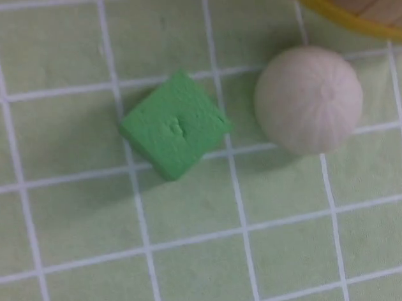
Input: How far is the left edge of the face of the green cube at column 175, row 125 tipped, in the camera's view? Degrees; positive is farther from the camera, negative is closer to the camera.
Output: -7
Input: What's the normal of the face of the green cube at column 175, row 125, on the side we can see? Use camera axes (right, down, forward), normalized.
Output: (0.17, -0.10, -0.98)
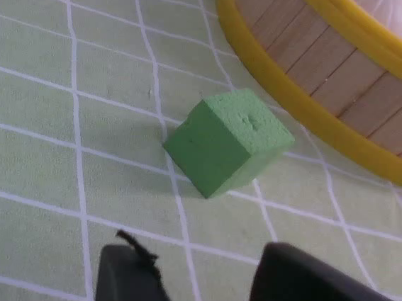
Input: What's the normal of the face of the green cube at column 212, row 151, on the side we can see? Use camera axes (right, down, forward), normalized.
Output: (-0.60, 0.19, -0.78)
